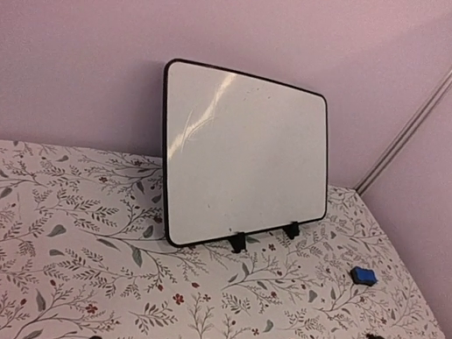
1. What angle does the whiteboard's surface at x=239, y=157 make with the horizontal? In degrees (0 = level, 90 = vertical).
48 degrees
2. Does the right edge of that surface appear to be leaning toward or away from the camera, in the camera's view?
away from the camera
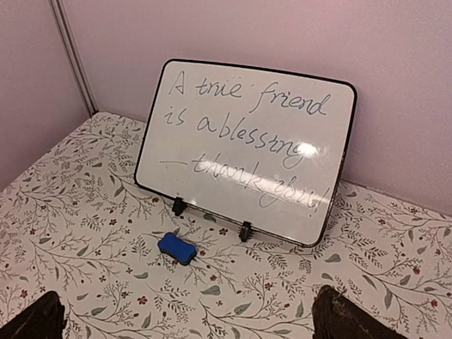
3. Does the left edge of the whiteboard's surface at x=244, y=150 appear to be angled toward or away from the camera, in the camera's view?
away from the camera
